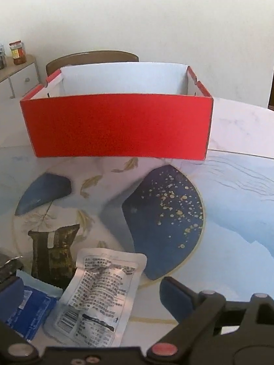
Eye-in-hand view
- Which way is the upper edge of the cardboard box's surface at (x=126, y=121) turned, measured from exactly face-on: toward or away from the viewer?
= toward the viewer
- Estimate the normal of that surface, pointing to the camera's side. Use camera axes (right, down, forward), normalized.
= x=-0.05, y=0.68, z=-0.73
